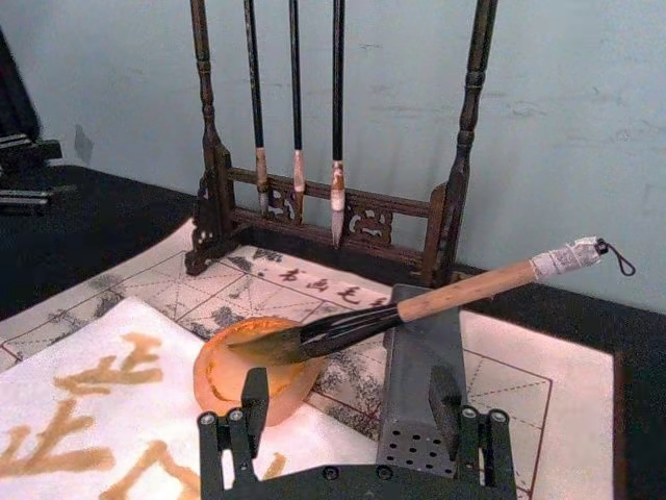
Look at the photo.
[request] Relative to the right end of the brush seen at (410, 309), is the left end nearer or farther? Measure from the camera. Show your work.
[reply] Ends: left (233, 365); right (609, 246)
Axis, right to left (right, down, forward): x=-0.85, y=0.35, z=0.39
Result: Farther
